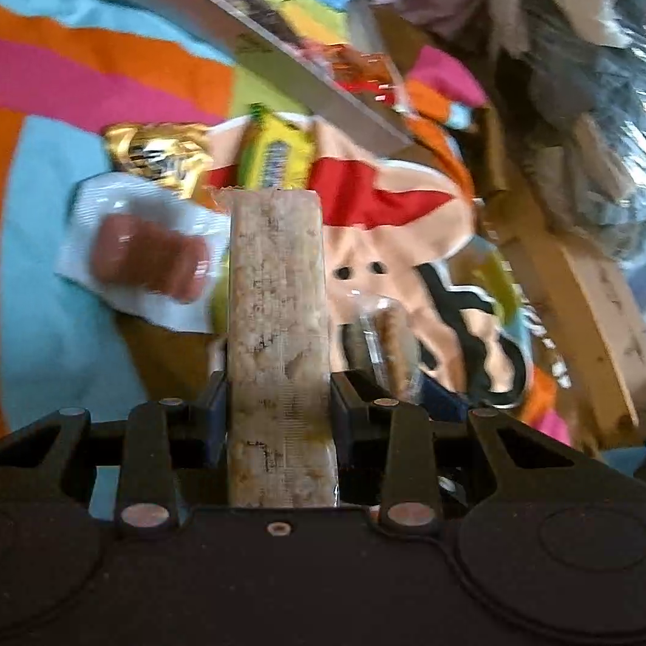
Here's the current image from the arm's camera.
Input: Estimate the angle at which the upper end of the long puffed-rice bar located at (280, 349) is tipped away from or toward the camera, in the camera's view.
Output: away from the camera by 18 degrees
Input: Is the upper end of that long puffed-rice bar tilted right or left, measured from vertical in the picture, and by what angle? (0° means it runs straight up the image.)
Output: left by 1 degree
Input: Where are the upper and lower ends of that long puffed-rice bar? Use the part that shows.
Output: (279, 188) and (282, 508)
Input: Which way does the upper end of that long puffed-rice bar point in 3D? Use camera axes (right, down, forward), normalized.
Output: [-0.04, -0.95, 0.32]
